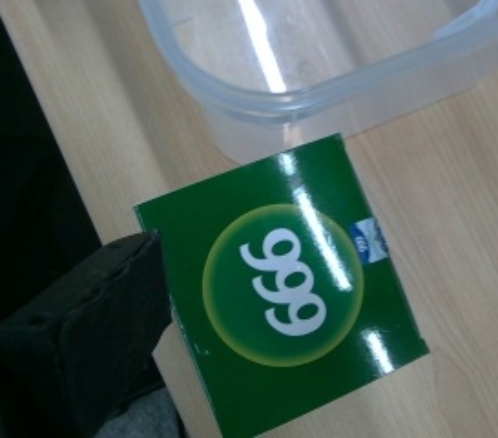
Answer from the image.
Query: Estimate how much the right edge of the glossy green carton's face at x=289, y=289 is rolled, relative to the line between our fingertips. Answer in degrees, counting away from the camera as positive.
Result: 7
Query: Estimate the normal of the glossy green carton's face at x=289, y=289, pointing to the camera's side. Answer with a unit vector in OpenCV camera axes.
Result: (-0.04, -0.10, -0.99)
